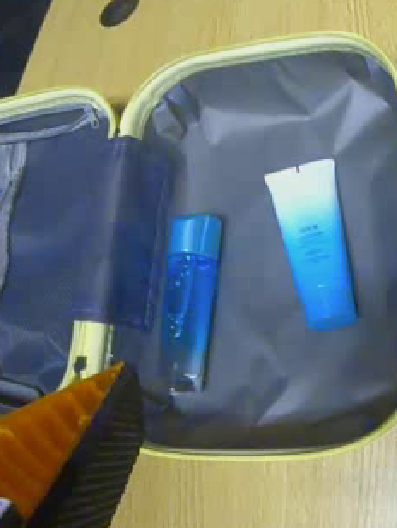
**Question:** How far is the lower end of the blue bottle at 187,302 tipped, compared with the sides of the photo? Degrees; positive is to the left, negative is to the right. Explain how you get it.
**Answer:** Ends: lower 179,390; upper 196,214
Result: 6

